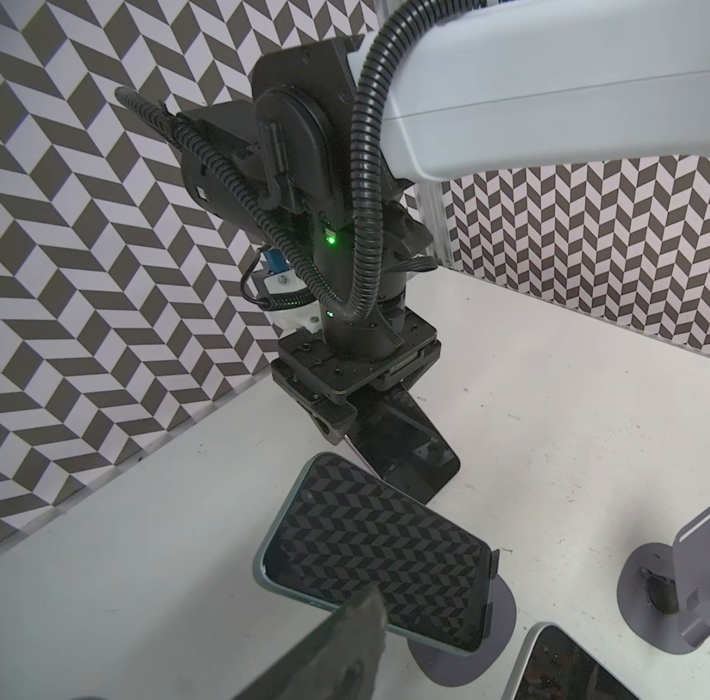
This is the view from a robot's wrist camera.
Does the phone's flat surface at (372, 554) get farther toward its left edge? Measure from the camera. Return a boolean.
false
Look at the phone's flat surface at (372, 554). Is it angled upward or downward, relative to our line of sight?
up
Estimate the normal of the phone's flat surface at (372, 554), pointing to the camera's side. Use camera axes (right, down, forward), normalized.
x=0.58, y=-0.40, z=-0.71
